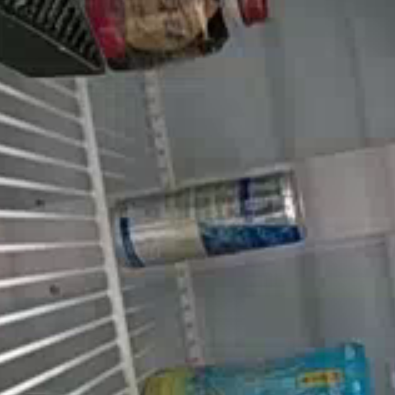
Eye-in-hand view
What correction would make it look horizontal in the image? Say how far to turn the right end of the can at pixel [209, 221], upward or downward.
Turn it 10 degrees down.
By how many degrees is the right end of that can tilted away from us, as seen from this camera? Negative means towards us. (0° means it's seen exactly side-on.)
-15
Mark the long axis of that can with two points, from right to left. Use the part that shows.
[299, 206] and [114, 238]
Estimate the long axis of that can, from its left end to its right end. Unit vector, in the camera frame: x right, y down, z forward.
(0.95, -0.18, -0.26)
